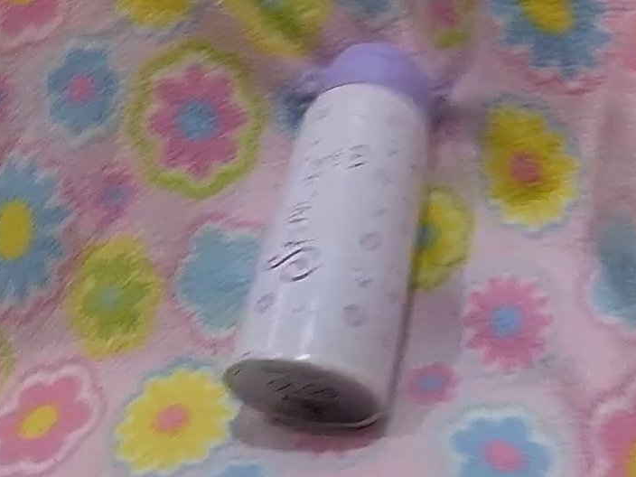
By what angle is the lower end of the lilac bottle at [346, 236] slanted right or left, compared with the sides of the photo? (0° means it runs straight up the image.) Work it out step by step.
Ends: lower [309, 433]; upper [384, 42]
Result: left by 11°
